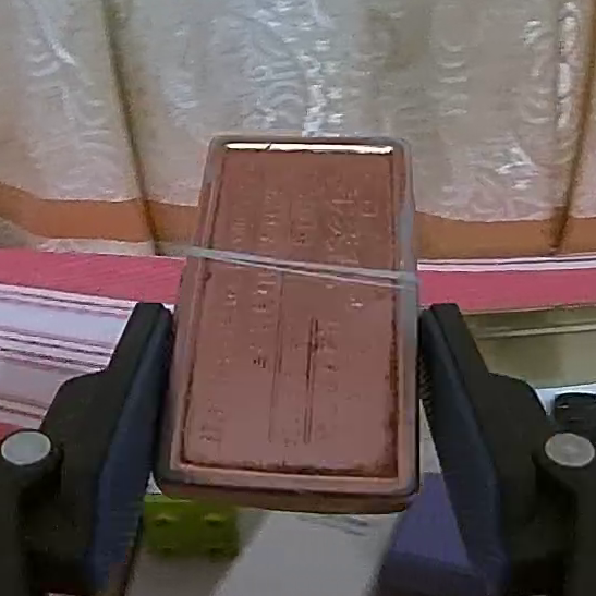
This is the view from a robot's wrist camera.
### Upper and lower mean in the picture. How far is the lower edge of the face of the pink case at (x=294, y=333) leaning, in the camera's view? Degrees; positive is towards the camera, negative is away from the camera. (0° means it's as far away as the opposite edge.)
25

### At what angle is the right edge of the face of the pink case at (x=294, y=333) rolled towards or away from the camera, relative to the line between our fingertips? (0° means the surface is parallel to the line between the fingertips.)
3° towards

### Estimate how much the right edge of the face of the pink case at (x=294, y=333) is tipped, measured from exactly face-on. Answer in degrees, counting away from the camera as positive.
-3

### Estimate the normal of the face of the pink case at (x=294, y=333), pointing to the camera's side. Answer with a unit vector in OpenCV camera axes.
(-0.04, -0.48, -0.88)

